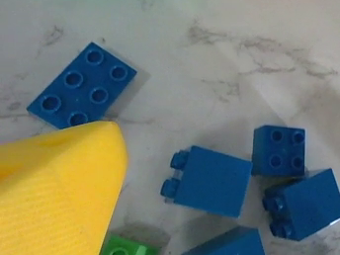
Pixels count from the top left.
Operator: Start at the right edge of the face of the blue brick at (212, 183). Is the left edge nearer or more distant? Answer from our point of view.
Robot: nearer
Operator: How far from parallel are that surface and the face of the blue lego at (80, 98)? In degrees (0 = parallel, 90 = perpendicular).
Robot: 2 degrees
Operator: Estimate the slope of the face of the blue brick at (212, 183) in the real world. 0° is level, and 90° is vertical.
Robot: 1 degree
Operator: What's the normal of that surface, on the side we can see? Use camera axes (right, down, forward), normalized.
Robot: x=0.17, y=-0.14, z=-0.98
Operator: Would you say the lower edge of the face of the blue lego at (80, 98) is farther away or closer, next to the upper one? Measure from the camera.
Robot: closer
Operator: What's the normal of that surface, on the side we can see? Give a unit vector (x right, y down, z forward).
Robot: x=0.19, y=-0.13, z=-0.97
